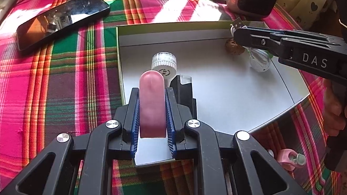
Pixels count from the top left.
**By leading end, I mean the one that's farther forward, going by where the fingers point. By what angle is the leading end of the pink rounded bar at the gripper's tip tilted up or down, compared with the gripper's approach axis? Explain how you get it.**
Ends: upper (151, 70); lower (153, 137)
Axis, lower to upper (right, down, forward): (-0.08, -0.97, 0.23)
Fingers: (-0.14, -0.52, 0.84)
Result: up by 45 degrees

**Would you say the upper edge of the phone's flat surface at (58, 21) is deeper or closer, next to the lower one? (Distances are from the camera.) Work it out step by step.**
Normal (right, down, forward): (0.20, -0.41, -0.89)
Result: deeper

